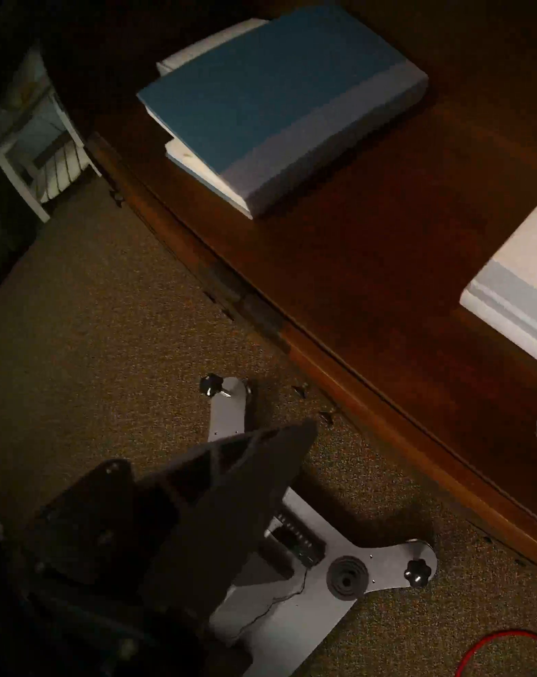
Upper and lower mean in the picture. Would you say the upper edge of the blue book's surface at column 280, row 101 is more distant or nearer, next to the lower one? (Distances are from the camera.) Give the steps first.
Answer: Normal (right, down, forward): [-0.12, -0.18, -0.98]
Result: More distant.
